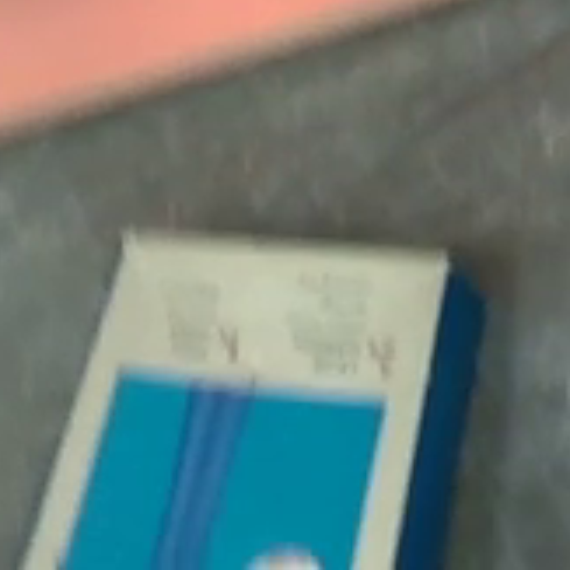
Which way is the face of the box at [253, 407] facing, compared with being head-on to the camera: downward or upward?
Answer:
upward
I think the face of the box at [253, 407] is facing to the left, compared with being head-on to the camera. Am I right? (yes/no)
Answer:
yes
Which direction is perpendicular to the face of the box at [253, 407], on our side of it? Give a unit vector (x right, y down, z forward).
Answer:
x=-0.43, y=-0.36, z=-0.83
